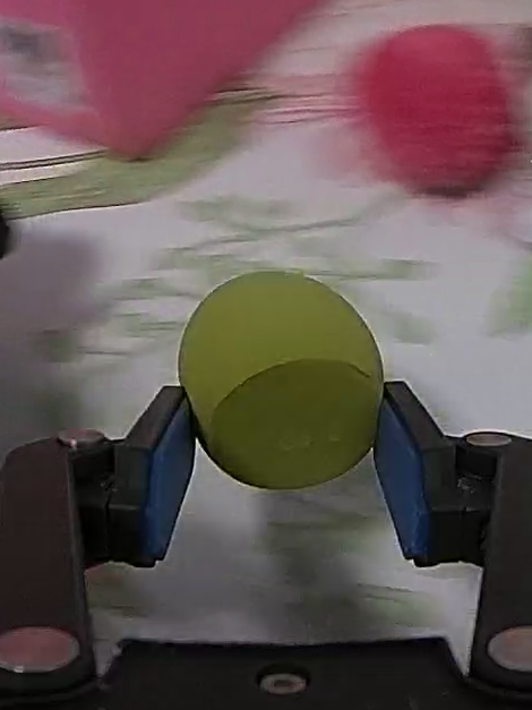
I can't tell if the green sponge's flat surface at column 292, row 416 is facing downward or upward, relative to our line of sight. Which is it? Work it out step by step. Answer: Normal (right, down, forward): [0.12, 0.53, -0.84]
Result: down
